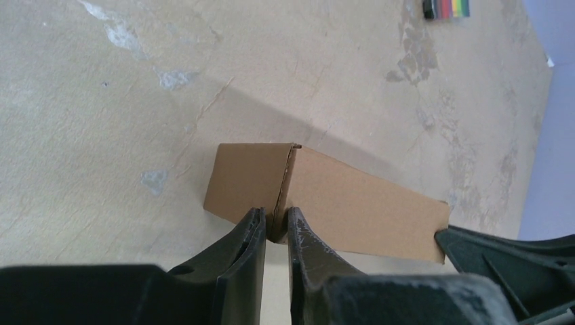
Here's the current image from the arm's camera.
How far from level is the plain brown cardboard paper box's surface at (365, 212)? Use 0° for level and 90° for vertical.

1°.

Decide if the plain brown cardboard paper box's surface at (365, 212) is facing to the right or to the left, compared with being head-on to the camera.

Right.

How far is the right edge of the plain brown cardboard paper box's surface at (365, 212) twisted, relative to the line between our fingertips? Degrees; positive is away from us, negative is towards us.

36

